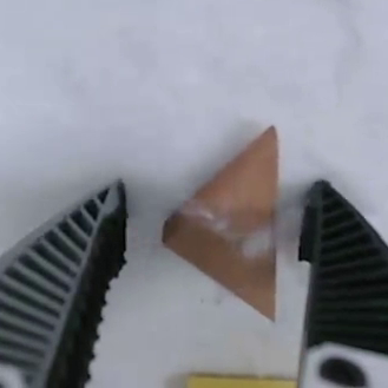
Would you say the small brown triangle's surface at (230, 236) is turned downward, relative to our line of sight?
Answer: yes
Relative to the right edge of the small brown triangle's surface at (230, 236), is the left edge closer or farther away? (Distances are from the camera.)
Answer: closer
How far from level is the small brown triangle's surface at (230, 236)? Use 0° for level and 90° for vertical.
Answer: 4°
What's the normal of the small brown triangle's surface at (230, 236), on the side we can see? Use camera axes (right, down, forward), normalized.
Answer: (0.08, 0.51, -0.86)
